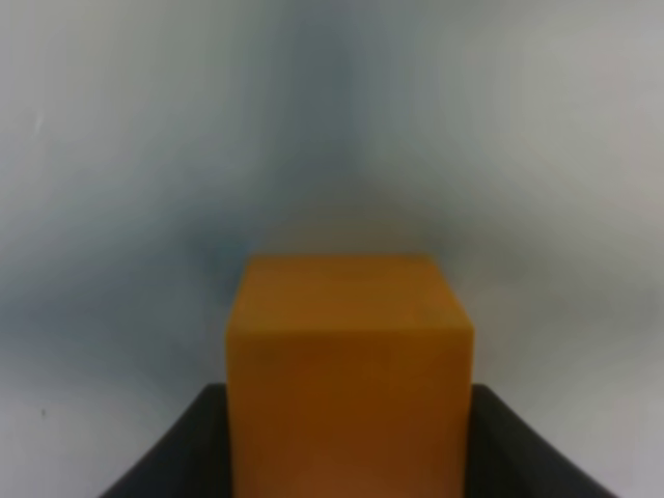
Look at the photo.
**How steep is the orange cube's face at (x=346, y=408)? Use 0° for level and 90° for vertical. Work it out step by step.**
Normal (right, down, forward): [0.05, 0.20, -0.98]
Up: [0.02, 0.28, -0.96]
Result: 5 degrees.

